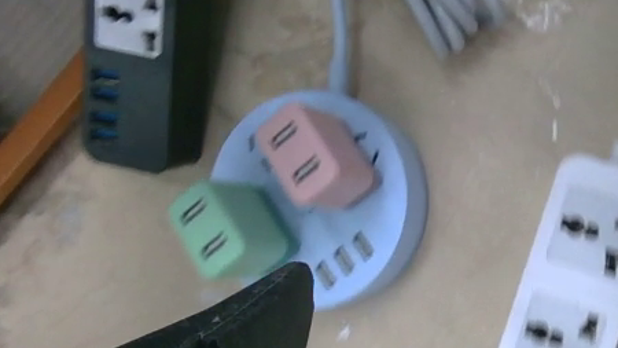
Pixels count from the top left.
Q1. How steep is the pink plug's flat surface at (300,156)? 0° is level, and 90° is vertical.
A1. 1°

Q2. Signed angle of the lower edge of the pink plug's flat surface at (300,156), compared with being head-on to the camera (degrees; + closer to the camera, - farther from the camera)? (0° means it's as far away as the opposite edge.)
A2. 8

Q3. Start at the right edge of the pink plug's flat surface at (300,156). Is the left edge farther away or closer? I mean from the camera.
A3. farther away

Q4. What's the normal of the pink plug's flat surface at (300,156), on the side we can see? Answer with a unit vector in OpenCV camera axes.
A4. [-0.49, -0.09, -0.87]

